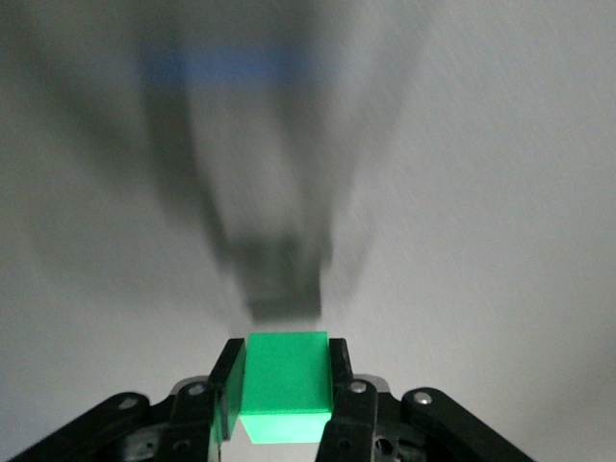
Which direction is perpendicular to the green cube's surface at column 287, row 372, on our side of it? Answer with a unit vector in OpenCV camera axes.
x=-0.06, y=-0.78, z=-0.63

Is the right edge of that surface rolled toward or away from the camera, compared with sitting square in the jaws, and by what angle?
toward the camera by 2 degrees

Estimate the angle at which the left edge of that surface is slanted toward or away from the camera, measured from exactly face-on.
away from the camera by 7 degrees

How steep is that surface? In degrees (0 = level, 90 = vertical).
88 degrees

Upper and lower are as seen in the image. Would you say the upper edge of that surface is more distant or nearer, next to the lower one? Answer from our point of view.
more distant

